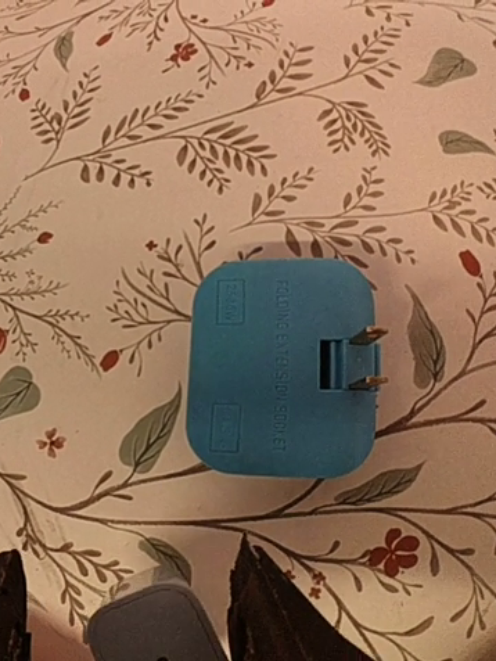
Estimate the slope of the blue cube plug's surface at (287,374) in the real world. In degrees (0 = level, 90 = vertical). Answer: 0 degrees.
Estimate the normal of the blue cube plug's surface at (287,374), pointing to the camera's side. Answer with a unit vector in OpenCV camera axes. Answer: (-0.12, -0.22, -0.97)
